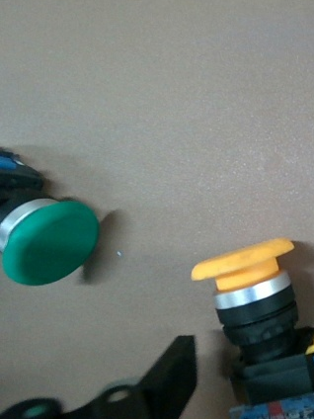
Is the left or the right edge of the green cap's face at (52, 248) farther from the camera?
right
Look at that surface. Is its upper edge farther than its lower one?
nope
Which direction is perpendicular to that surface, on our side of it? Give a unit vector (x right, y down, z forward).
[0.64, 0.39, -0.67]
